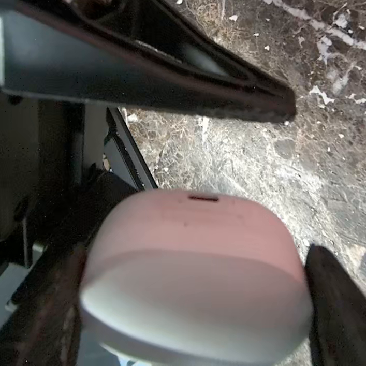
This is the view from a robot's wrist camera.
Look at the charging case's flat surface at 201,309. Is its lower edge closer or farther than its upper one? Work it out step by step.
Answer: Normal (right, down, forward): [-0.08, 0.51, -0.86]
Result: farther
